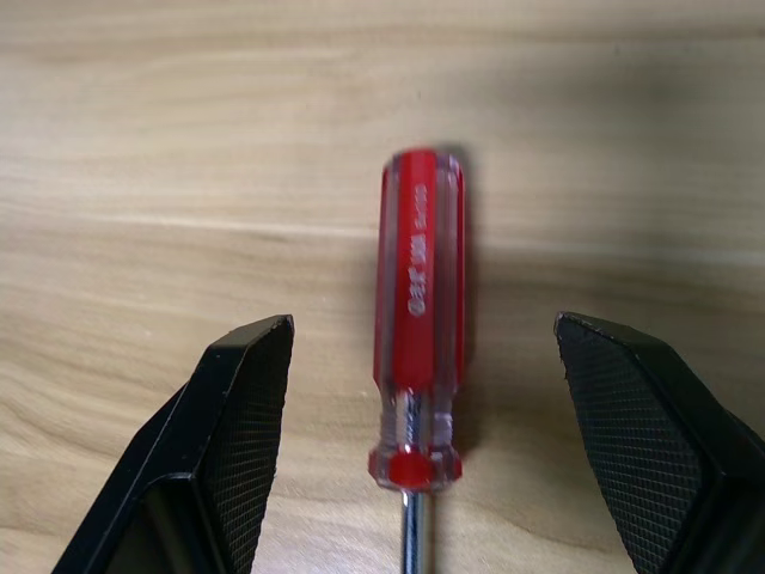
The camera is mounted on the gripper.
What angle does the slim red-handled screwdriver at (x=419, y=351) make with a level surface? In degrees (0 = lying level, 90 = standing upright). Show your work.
Ends: upper (x=424, y=149); lower (x=412, y=573)
Axis, lower to upper (right, down, forward): (0.04, -0.98, 0.21)
Up: (-0.23, -0.27, -0.93)
Result: 4°

